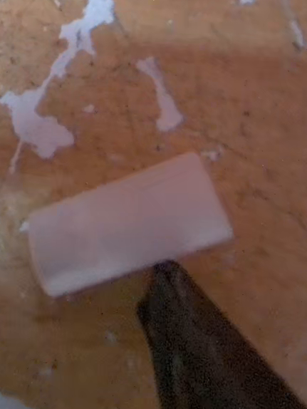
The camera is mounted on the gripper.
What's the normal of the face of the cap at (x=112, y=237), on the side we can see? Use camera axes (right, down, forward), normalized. (0.04, 0.31, -0.95)
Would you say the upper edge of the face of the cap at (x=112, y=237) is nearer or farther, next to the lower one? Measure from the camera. nearer
